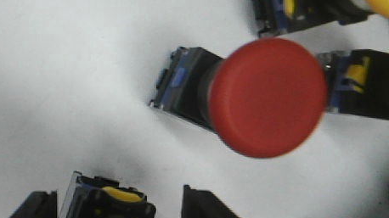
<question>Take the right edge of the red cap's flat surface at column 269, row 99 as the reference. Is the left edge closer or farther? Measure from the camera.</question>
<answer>Closer</answer>
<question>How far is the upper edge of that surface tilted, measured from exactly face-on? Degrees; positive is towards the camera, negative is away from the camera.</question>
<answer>6</answer>
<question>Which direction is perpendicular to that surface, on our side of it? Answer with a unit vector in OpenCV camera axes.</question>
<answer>[0.32, 0.10, -0.94]</answer>
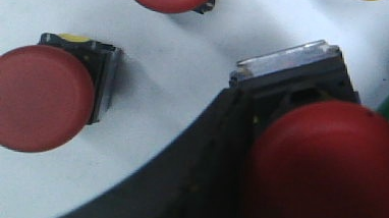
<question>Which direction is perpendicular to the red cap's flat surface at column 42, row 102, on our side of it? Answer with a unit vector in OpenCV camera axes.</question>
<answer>[-0.01, 0.19, -0.98]</answer>
